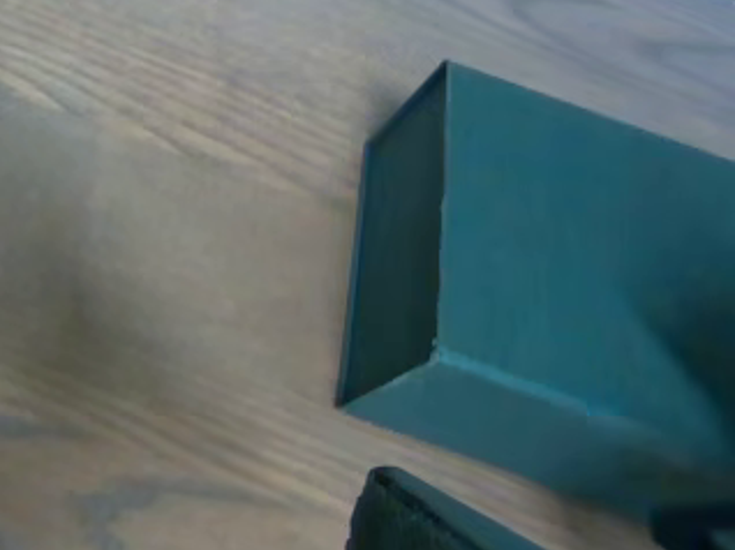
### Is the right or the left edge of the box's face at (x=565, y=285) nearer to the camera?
left

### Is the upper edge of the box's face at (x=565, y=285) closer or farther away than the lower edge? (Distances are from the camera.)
farther away

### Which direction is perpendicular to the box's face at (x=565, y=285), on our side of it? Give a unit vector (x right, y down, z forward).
[0.51, -0.41, -0.76]

